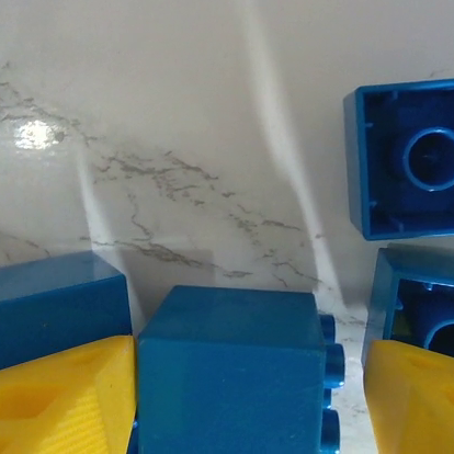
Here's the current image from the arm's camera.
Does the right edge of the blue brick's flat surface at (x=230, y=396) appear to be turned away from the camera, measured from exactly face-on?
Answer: No.
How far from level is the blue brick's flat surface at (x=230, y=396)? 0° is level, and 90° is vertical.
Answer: 5 degrees.
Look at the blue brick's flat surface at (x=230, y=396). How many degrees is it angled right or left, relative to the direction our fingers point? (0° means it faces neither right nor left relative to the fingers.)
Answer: Left by 5 degrees.
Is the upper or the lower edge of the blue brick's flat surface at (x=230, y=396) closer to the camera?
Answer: The upper edge.
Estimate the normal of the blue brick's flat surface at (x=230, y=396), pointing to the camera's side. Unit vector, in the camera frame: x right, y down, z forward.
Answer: x=-0.14, y=0.12, z=-0.98
